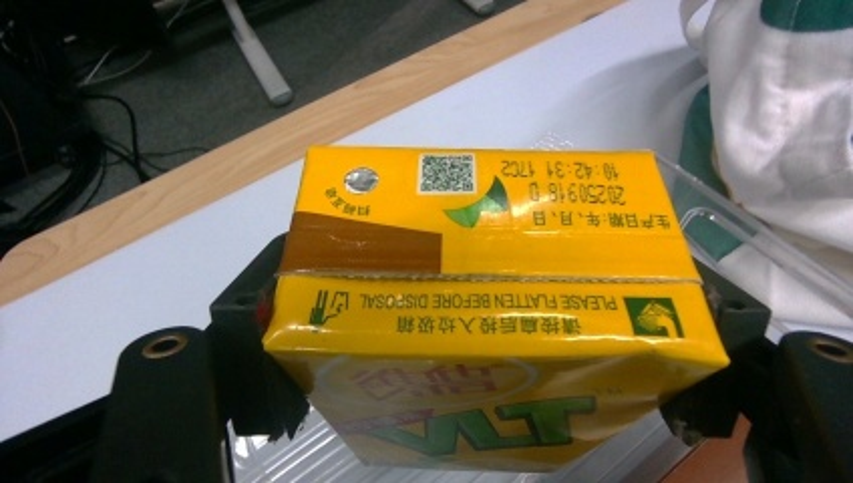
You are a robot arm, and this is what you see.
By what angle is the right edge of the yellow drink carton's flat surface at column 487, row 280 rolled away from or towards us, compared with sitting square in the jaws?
Towards by 1°.
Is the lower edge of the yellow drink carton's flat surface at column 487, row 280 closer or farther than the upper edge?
Closer.
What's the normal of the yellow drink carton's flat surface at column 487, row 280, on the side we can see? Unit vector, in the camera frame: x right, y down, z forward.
x=-0.01, y=-0.50, z=-0.87
